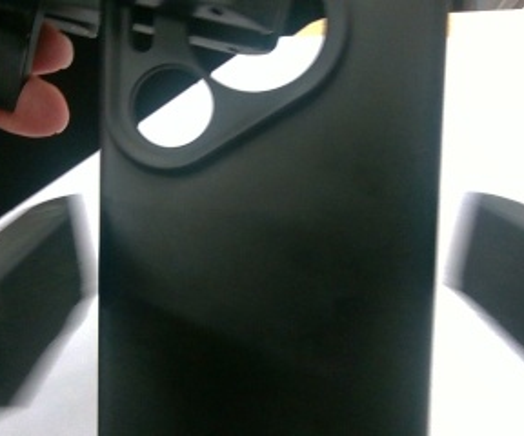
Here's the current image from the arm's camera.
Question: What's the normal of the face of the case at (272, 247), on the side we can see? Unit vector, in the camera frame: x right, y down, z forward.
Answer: x=-0.14, y=0.09, z=-0.99

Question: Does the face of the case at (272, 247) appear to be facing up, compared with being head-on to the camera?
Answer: No

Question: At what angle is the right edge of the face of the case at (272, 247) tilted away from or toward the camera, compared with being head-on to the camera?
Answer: 7° toward the camera

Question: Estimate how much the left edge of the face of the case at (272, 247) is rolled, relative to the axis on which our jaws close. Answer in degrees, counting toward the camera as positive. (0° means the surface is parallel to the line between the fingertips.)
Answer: -11

